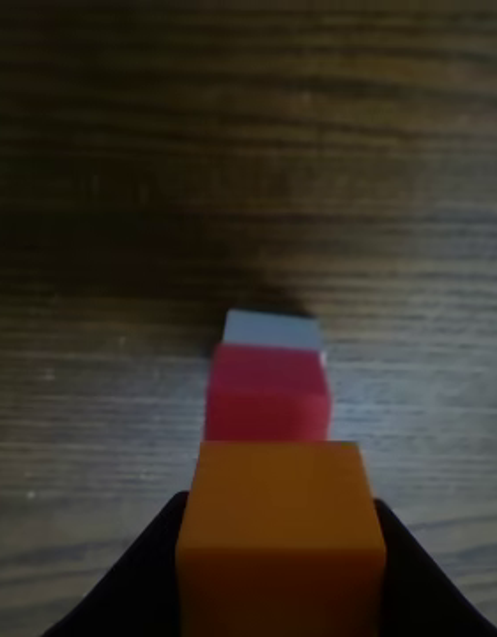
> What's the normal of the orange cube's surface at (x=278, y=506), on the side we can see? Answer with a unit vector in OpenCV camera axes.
x=0.00, y=-0.93, z=-0.36
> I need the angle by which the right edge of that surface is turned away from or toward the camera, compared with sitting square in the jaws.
Away by 2 degrees
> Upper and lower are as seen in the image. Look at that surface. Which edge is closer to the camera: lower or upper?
Lower
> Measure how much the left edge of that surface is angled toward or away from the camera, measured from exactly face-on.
Toward by 2 degrees
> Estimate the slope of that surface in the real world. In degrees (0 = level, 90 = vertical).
86 degrees
